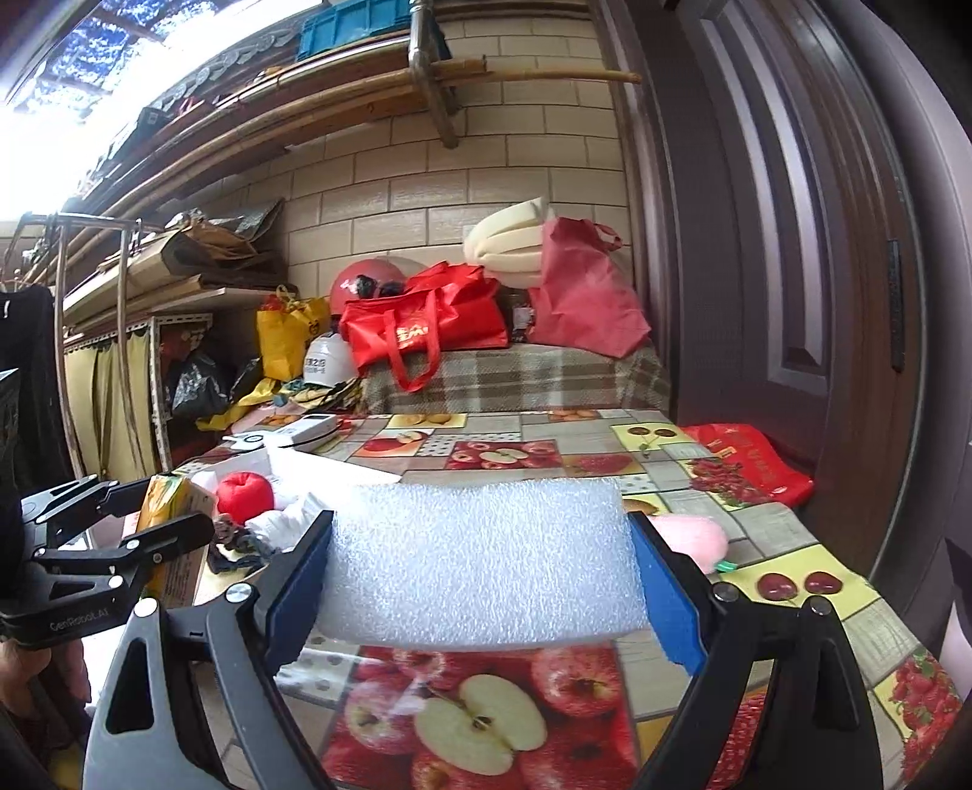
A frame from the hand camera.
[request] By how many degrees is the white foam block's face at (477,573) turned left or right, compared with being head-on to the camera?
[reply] 0°
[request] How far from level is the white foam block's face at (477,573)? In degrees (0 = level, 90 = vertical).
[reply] 39°
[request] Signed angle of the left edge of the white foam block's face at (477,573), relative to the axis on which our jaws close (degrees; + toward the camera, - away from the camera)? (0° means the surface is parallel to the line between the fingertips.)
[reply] 0
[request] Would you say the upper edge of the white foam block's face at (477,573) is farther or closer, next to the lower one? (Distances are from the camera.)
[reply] Farther
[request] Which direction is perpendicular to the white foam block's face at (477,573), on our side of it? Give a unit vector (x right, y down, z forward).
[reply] x=0.01, y=-0.63, z=-0.77
